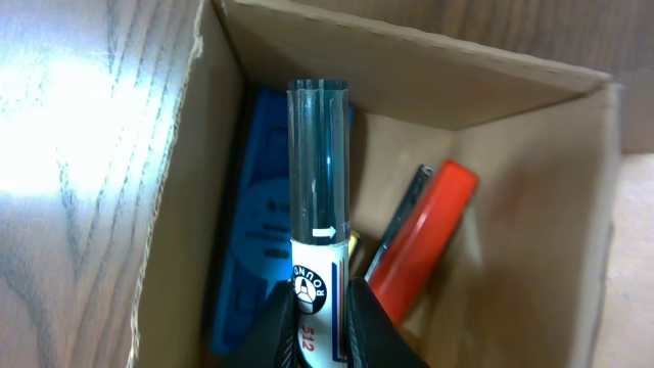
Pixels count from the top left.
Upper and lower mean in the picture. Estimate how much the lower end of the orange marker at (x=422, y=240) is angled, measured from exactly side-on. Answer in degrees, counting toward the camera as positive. -4
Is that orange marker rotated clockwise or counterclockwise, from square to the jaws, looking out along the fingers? Clockwise
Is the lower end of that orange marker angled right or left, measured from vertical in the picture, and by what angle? Left by 30°
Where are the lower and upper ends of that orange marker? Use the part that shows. (x=379, y=313) and (x=464, y=166)
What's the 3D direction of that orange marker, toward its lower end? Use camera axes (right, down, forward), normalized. (-0.48, 0.87, 0.06)
